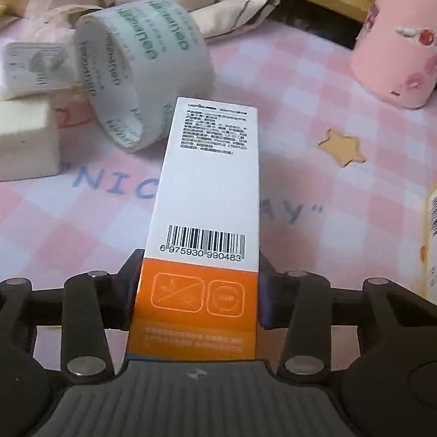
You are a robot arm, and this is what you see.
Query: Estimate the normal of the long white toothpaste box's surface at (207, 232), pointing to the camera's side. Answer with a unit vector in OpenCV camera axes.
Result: (0.14, -0.57, -0.81)
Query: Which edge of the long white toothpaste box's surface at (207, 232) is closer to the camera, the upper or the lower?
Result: Lower
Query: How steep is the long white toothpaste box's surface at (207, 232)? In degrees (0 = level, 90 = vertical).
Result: 2 degrees
